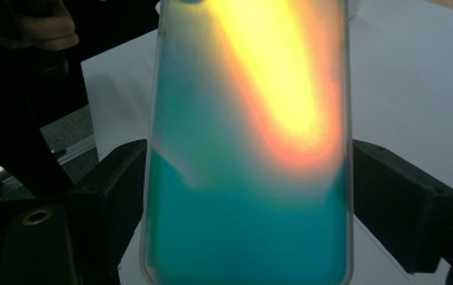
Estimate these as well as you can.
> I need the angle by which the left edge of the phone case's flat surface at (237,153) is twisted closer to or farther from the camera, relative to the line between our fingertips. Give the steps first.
Normal (right, down, forward): x=0.03, y=-0.10, z=-0.99
Line between the fingertips: x=1.00, y=0.01, z=0.02
Result: 0 deg
